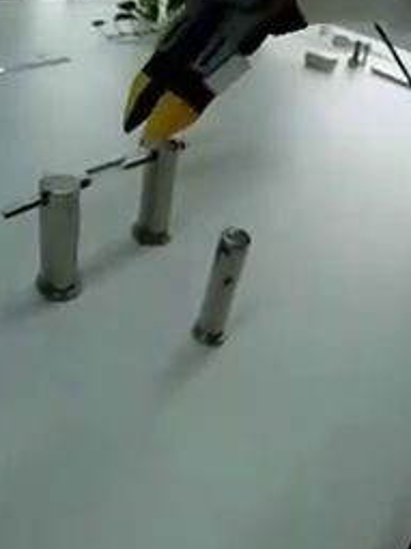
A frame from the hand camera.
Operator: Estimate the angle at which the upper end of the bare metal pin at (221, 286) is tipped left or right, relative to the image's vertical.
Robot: 15° right.
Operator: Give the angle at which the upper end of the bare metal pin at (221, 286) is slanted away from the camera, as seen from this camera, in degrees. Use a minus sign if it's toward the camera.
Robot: -41
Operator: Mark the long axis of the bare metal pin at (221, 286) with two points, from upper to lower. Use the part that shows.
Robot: (237, 228) and (205, 344)
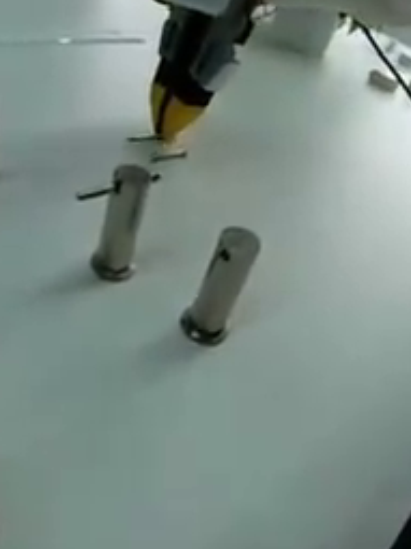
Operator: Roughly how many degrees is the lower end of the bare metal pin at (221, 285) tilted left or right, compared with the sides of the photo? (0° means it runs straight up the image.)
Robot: 24° left.
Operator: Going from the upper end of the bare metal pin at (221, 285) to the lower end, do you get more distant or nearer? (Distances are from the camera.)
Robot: More distant.
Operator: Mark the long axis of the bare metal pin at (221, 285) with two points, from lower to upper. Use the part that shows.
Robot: (195, 341) and (246, 229)
